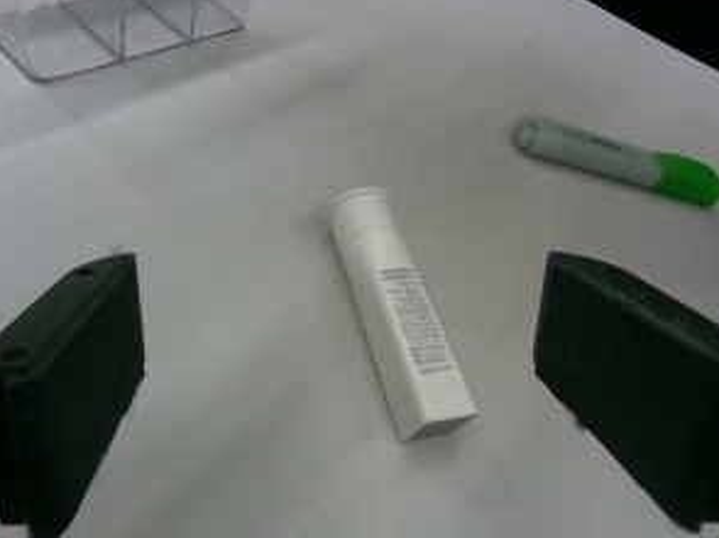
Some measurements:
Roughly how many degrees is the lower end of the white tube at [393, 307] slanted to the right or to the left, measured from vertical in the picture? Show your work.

Ends: lower [441, 433]; upper [349, 191]
Result: right by 21°

